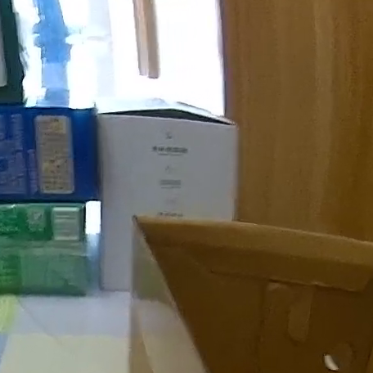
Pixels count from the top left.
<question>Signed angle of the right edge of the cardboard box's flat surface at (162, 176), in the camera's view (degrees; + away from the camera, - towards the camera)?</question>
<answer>10</answer>
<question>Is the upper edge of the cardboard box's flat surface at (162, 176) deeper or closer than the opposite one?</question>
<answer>closer</answer>
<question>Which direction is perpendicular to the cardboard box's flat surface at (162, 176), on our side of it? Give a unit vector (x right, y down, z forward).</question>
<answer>x=0.21, y=0.23, z=-0.95</answer>
